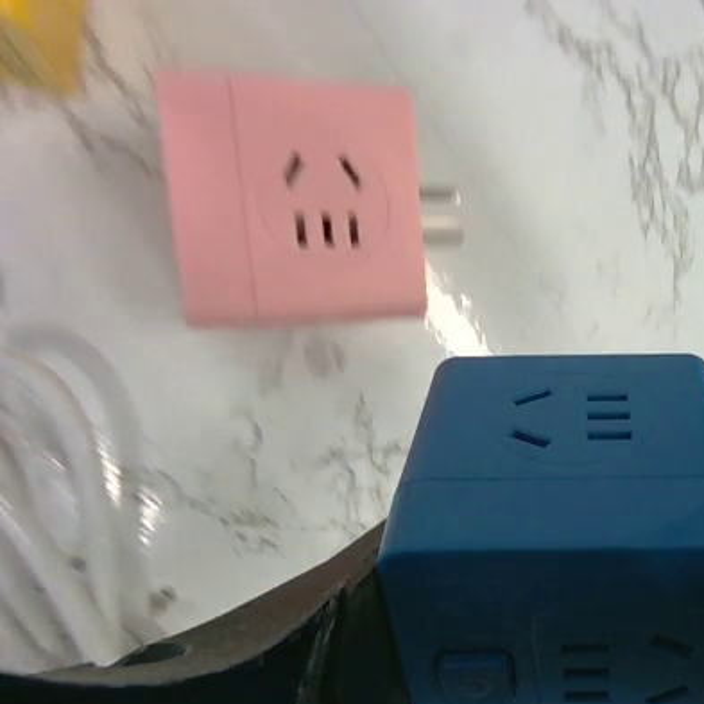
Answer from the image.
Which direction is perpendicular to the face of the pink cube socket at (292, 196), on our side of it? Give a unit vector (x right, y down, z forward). (0.13, 0.03, -0.99)
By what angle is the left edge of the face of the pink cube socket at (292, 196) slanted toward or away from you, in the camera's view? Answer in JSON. {"direction": "toward", "degrees": 4}
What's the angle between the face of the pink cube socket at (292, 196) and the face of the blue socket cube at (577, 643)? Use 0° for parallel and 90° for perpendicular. 31°
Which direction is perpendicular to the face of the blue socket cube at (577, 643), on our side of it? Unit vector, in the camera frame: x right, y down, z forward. (-0.24, 0.41, -0.88)
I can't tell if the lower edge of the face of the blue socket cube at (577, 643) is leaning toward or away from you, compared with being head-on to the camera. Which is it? Away
